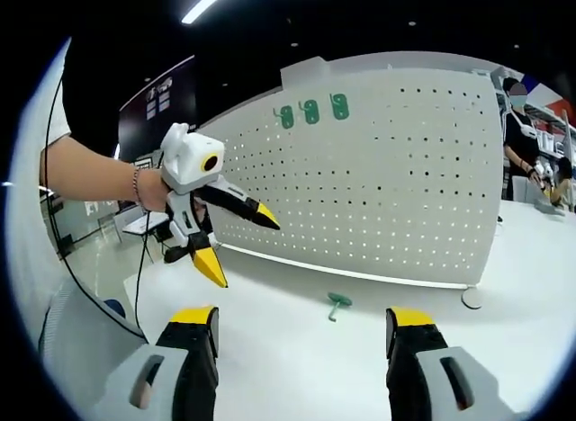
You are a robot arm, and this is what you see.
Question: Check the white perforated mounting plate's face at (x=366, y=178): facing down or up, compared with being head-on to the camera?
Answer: Down.

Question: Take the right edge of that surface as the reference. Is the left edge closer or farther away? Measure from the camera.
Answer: Farther away.

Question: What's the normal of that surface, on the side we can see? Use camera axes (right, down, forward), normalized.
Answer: [-0.55, 0.31, -0.77]

